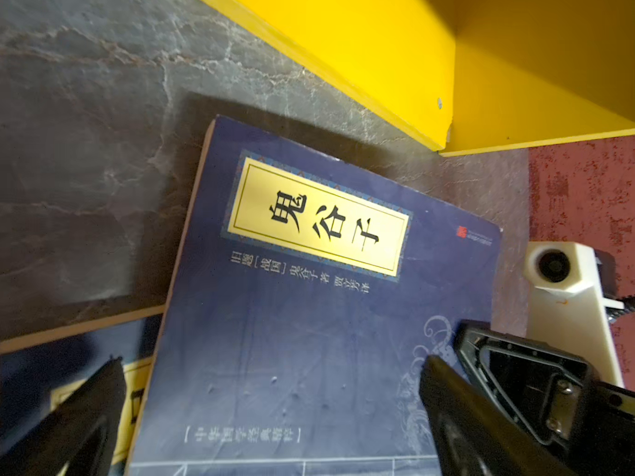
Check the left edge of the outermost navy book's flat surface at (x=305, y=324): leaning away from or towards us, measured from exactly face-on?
Towards us.

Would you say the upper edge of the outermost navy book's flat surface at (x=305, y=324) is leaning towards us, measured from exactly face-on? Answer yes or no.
Yes.

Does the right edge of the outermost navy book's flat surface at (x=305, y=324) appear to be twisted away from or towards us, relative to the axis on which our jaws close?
Away from us.

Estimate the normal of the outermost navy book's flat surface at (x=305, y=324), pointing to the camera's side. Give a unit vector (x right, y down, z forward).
[0.55, 0.07, -0.83]

